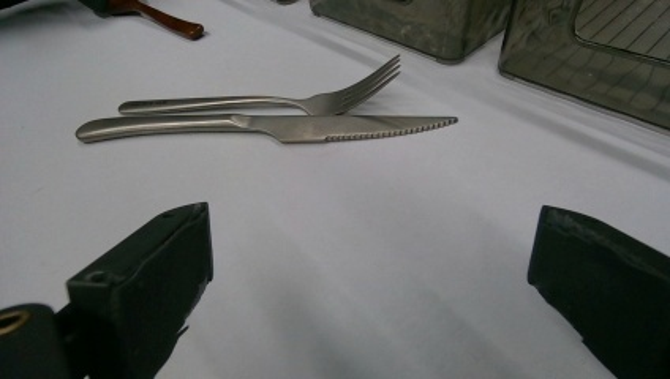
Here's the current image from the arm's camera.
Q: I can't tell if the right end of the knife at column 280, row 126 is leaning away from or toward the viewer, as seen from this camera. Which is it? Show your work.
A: Ends: right column 456, row 129; left column 74, row 124
Axis, left to right (right, down, forward): (0.98, 0.05, -0.18)
Result: Toward
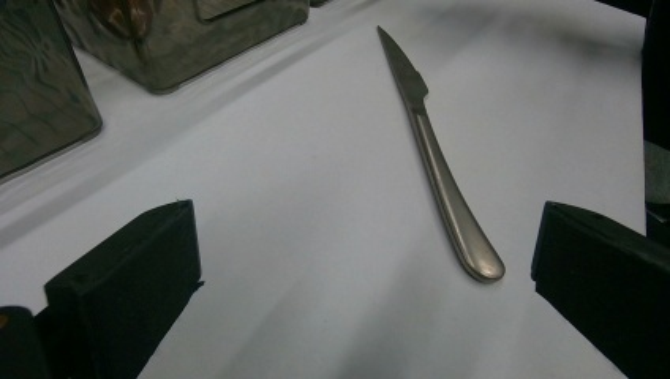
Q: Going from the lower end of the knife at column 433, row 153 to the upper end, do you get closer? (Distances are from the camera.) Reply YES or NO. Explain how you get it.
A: Ends: upper column 387, row 23; lower column 479, row 284
Axis, lower to upper (right, down, forward): (-0.06, -0.77, 0.64)
Result: NO
